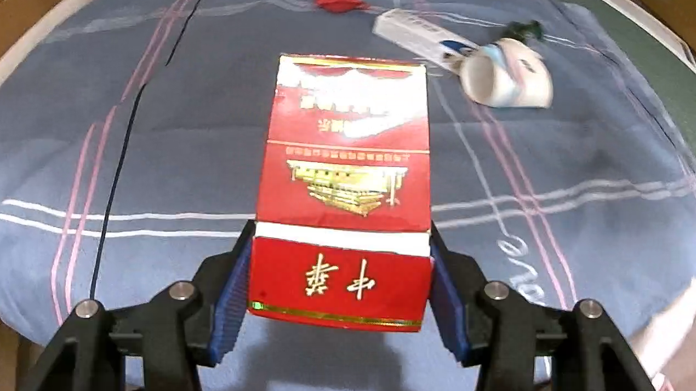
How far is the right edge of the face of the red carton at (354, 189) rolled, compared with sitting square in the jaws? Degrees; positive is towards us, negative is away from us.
3

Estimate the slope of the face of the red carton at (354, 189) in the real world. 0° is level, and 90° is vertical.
25 deg.

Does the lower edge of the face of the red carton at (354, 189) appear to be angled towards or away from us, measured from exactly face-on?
Towards.

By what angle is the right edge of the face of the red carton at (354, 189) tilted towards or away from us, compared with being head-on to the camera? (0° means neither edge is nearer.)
0 deg.

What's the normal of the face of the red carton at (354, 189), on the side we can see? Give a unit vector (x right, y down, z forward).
[-0.01, -0.15, -0.99]

